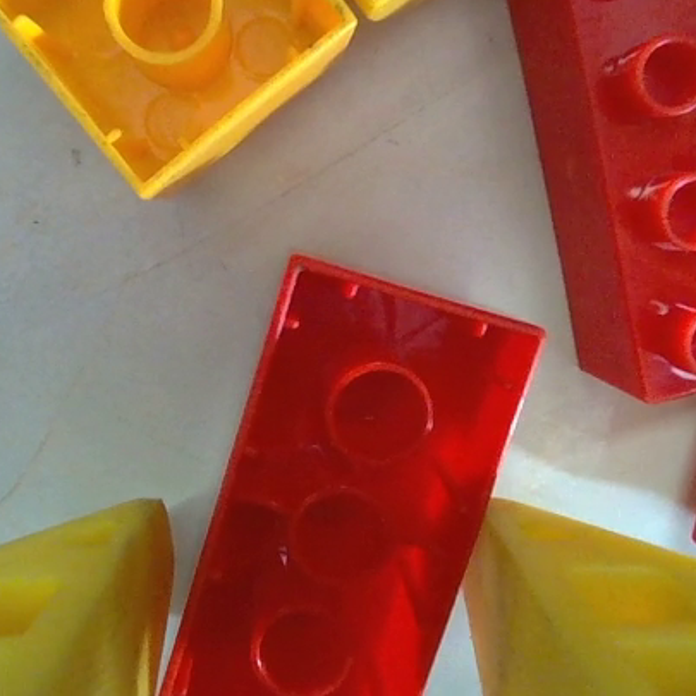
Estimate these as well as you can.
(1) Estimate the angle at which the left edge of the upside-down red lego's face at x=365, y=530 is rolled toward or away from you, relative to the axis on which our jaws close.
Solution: Toward by 2 degrees.
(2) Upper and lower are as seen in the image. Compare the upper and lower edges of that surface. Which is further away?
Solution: Lower.
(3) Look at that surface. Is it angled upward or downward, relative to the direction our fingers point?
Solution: Up.
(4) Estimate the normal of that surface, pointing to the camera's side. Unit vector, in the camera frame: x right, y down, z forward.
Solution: x=0.08, y=0.20, z=-0.98
